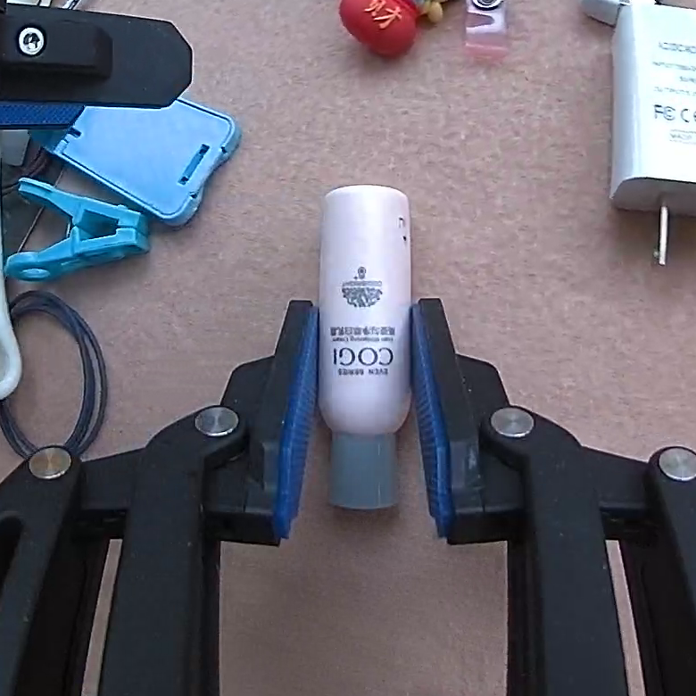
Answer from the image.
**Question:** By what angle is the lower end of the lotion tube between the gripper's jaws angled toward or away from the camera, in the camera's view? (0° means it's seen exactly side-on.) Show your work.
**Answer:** Ends: lower (365,509); upper (366,185)
Axis, upper to lower (right, down, forward): (-0.01, 1.00, 0.05)
Result: away from the camera by 3°

